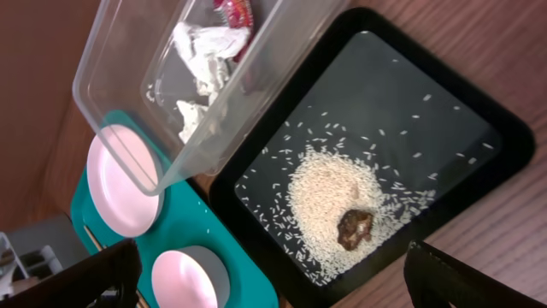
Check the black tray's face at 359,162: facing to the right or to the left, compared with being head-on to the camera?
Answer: To the left.
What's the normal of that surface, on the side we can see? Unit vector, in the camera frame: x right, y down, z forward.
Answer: x=-0.46, y=0.13, z=-0.88
